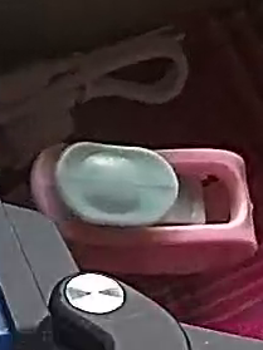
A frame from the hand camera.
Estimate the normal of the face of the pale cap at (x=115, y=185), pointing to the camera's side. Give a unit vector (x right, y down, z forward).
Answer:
x=0.52, y=-0.31, z=-0.80
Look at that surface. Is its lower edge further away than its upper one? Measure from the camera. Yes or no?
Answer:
no
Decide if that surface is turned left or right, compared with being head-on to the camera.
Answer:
right
